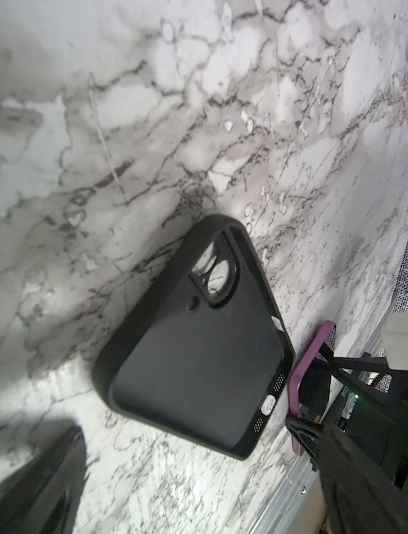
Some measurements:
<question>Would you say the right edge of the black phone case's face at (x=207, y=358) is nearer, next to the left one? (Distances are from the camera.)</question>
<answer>No.</answer>
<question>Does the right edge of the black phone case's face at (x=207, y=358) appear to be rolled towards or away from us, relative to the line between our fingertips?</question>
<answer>Away from us.</answer>
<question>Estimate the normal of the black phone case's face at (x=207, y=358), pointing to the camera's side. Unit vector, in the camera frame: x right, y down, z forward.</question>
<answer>(0.74, 0.27, -0.62)</answer>
